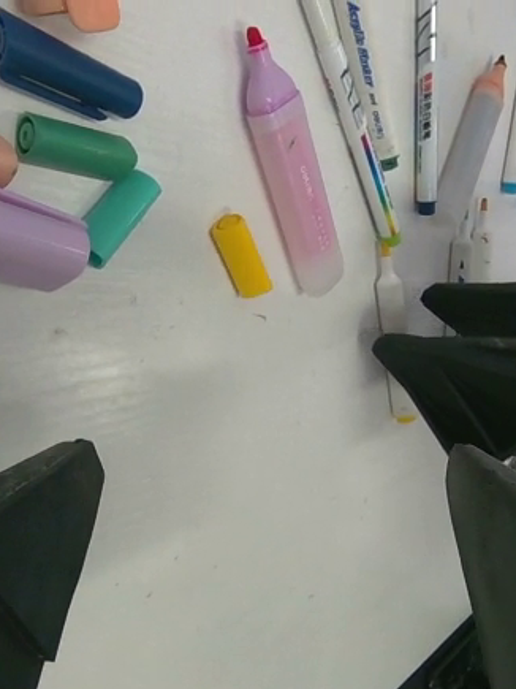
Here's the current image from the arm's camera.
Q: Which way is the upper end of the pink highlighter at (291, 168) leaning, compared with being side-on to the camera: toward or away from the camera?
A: Toward.
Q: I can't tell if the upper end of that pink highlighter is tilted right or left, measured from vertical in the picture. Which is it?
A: Left.
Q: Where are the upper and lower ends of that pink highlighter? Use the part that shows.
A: (250, 27) and (327, 293)
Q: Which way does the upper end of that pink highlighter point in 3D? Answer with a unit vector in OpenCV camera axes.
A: [-0.31, -0.77, -0.56]
